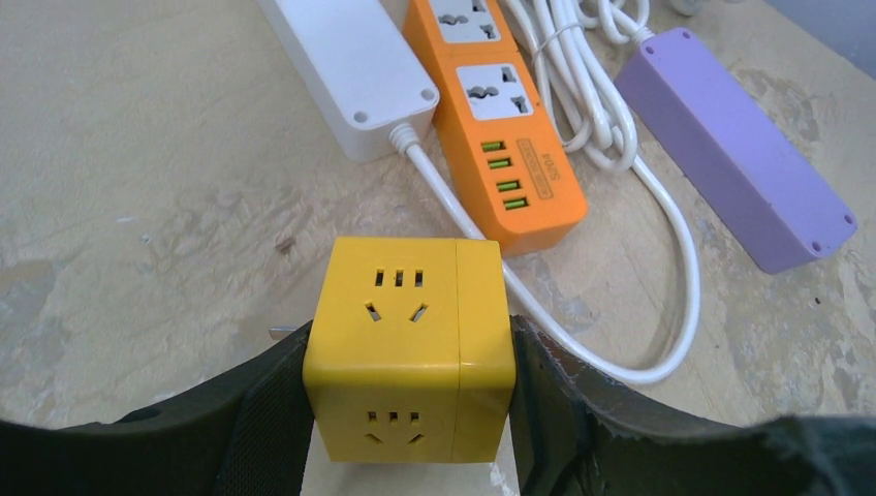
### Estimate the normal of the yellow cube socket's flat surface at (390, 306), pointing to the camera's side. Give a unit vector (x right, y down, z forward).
[0.05, -0.74, -0.68]

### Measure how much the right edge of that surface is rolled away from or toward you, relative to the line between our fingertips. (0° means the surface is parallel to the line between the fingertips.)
Away from me by 3 deg

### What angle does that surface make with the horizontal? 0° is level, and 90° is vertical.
27 deg

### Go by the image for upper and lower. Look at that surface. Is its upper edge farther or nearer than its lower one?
Farther

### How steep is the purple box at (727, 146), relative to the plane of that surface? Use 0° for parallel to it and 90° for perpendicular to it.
25 deg

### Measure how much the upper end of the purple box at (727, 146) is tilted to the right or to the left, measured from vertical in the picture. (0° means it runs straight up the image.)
To the left by 40 deg

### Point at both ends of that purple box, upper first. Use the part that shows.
(642, 44) and (820, 259)

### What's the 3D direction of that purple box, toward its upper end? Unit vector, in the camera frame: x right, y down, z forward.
[-0.51, -0.83, 0.23]

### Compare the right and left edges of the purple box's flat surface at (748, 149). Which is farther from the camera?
The right edge

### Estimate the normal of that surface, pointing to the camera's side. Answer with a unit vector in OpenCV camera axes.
[0.17, -0.36, -0.92]

